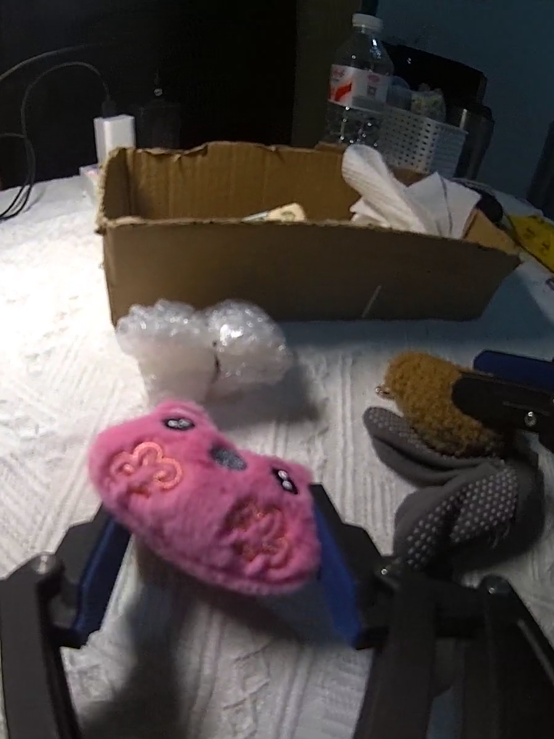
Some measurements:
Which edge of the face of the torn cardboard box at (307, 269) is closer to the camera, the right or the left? left
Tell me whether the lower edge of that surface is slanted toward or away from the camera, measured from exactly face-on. away
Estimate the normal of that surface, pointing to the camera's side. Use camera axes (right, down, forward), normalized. x=0.22, y=0.84, z=-0.50
